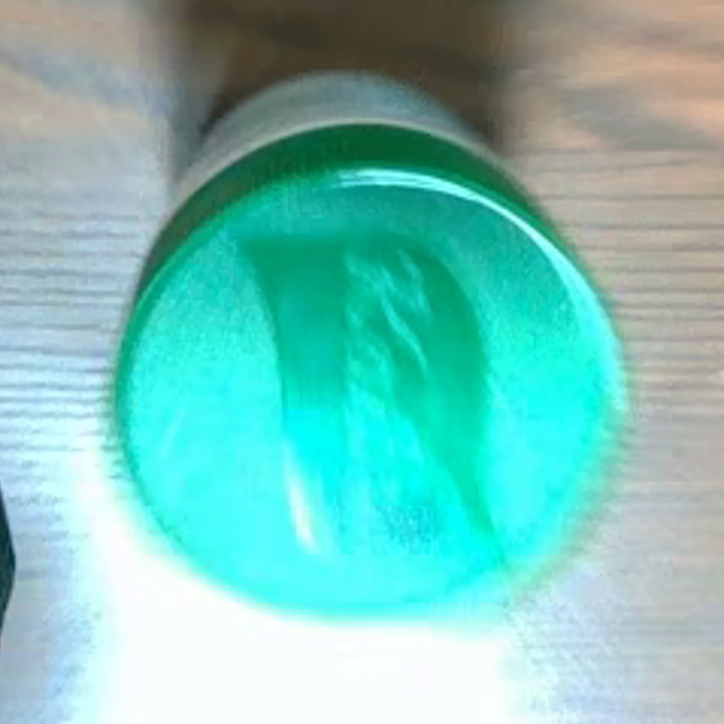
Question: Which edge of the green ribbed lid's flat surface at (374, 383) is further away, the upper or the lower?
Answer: The lower edge.

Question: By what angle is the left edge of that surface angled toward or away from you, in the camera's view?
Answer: 5° toward me.

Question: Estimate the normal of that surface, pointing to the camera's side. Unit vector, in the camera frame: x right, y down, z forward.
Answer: (0.06, 0.39, -0.92)

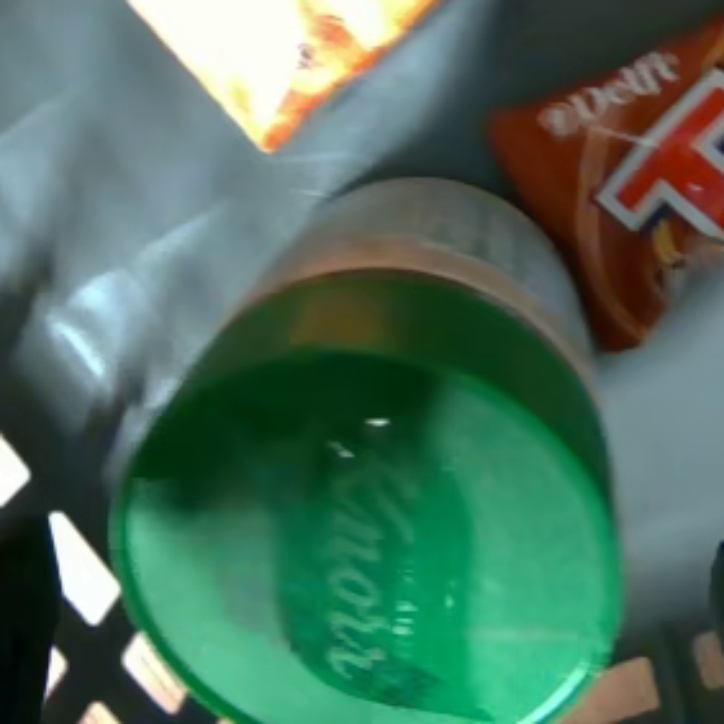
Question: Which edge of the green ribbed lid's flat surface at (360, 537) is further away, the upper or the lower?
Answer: The lower edge.

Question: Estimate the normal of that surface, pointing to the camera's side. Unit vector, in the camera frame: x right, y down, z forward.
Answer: (-0.15, 0.39, -0.91)

